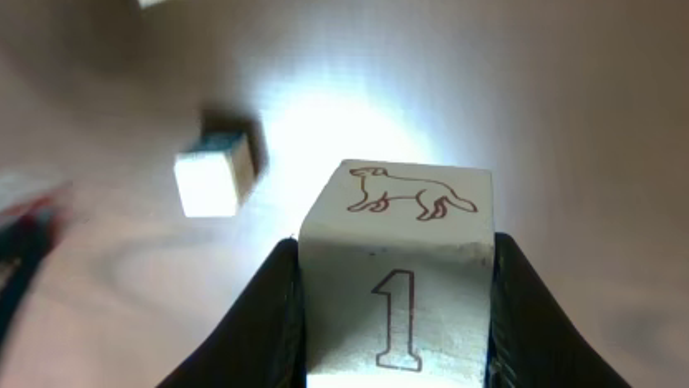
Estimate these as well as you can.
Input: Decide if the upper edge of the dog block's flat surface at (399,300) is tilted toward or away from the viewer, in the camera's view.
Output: toward the viewer
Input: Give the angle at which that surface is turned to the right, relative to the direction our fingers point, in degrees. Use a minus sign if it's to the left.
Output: -7
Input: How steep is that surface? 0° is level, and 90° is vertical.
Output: 5 deg
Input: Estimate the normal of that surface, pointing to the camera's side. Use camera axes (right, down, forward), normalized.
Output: [-0.19, 0.42, -0.89]
